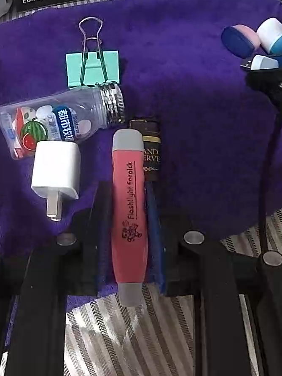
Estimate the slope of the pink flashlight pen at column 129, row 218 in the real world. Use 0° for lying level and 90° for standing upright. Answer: 1°.
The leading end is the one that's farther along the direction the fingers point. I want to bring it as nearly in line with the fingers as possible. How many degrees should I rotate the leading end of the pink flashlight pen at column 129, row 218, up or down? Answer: Turn it 45° down.
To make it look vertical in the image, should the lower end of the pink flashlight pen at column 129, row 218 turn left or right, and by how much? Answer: 0°.
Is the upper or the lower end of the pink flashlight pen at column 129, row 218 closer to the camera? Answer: The lower end.
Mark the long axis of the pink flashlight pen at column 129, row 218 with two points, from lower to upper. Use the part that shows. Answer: column 130, row 306 and column 128, row 129
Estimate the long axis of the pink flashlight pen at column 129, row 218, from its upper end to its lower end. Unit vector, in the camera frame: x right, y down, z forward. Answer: x=0.03, y=0.96, z=-0.27
